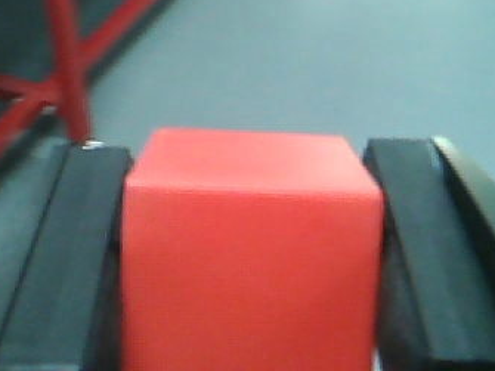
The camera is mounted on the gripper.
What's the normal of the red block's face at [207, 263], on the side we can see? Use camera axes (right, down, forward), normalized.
(0.02, 0.41, -0.91)
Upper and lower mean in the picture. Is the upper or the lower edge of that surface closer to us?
The upper edge.
